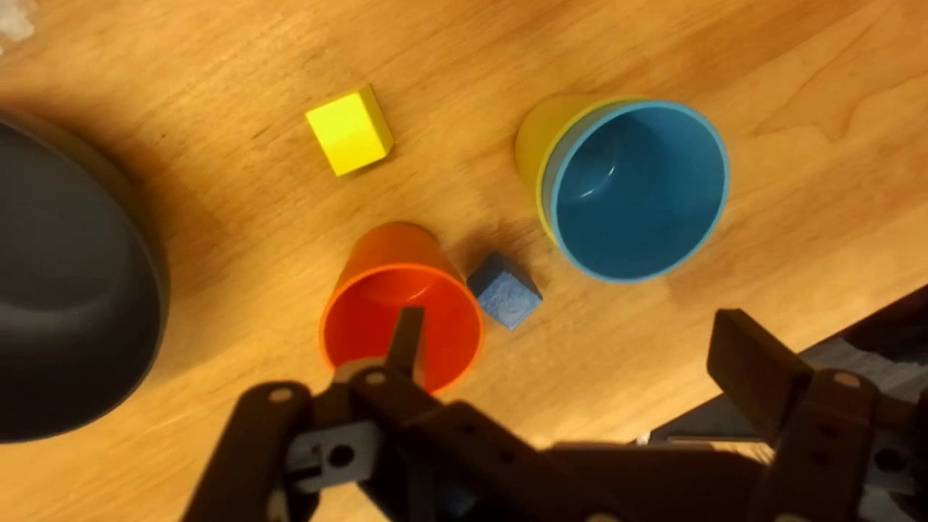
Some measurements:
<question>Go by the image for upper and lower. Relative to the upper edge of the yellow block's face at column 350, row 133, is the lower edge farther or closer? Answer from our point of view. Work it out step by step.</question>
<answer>Normal (right, down, forward): (0.13, 0.44, -0.89)
Result: Farther</answer>
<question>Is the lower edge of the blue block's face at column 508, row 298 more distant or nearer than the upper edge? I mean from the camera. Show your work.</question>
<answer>Normal (right, down, forward): (0.09, 0.45, -0.89)
Result: More distant</answer>
